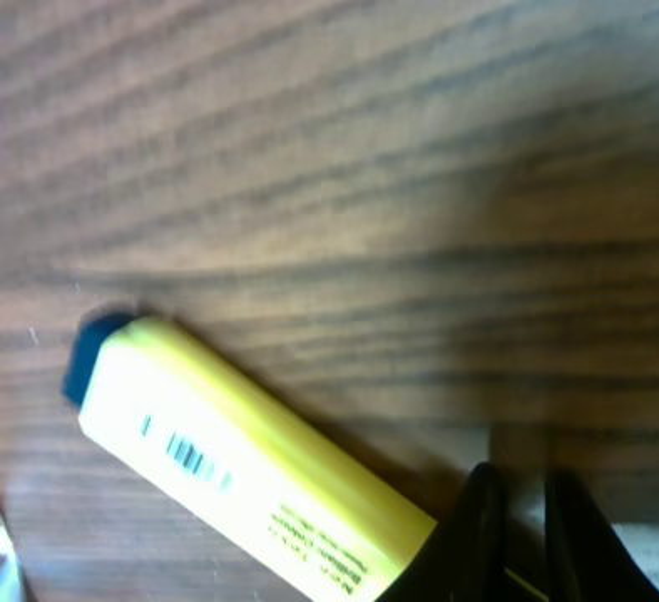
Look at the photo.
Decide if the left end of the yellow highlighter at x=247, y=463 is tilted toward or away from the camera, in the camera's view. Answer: Away from the camera
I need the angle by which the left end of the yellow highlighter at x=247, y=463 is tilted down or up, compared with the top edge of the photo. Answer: Up by 37°
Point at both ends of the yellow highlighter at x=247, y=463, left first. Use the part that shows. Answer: x=75, y=332 and x=400, y=578
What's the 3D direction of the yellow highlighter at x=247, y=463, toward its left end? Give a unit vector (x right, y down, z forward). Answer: x=-0.75, y=-0.57, z=0.34
